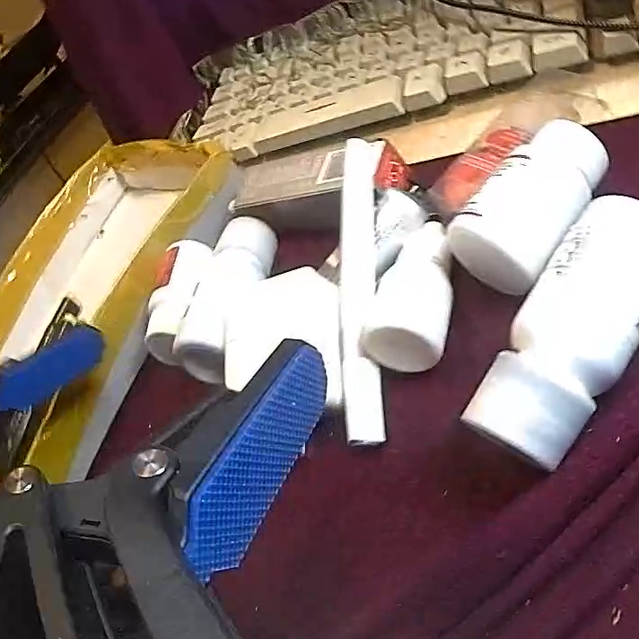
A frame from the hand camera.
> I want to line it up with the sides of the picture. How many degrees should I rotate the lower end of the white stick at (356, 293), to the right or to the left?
0°.
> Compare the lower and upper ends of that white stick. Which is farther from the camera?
Upper.
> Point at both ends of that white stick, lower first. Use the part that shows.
(362, 446) and (361, 139)
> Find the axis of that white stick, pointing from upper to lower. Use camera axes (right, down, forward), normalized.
[-0.04, 0.91, -0.42]
